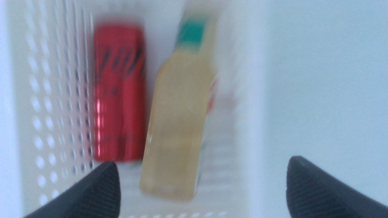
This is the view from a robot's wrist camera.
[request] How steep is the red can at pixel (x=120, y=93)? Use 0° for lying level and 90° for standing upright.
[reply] 0°
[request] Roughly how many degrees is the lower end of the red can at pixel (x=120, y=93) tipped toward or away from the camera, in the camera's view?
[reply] toward the camera by 3°
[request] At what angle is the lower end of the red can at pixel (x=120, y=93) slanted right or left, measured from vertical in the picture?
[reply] 0°
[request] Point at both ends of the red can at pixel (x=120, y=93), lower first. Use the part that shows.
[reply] (x=119, y=162) and (x=120, y=23)
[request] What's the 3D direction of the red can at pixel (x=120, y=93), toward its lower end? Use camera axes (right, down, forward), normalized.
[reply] x=-0.01, y=1.00, z=0.01
